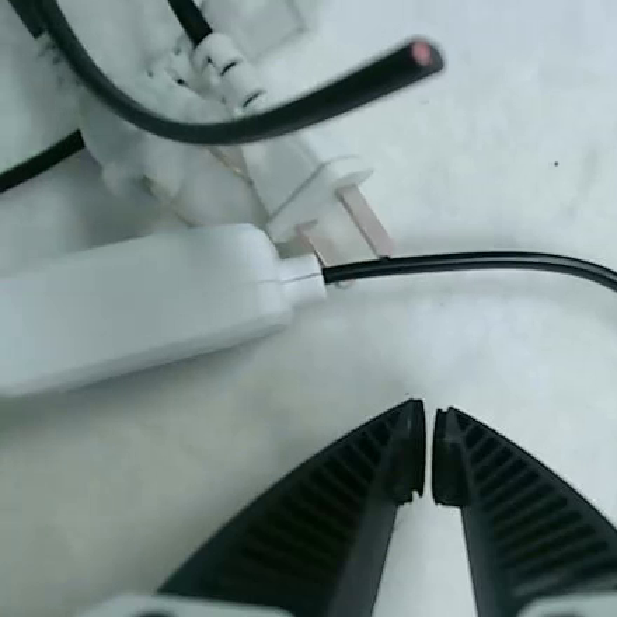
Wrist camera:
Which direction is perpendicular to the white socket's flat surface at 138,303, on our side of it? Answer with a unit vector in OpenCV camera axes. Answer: x=-0.06, y=-0.17, z=-0.98
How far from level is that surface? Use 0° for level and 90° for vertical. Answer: 4 degrees
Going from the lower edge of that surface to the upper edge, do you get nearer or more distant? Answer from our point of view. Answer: more distant
